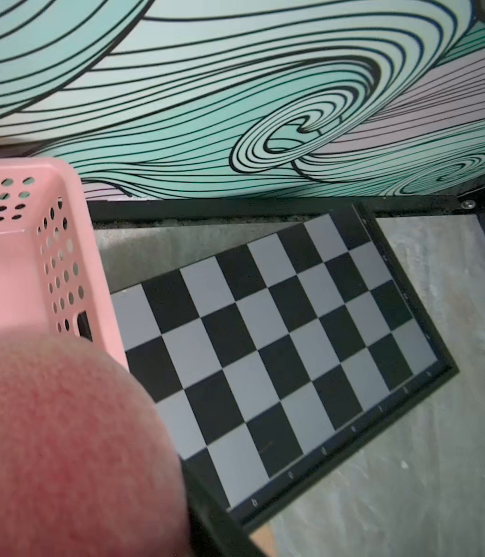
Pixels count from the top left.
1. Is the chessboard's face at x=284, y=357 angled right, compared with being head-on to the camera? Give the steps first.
Normal (right, down, forward): [0.72, -0.25, -0.65]
Result: Yes.
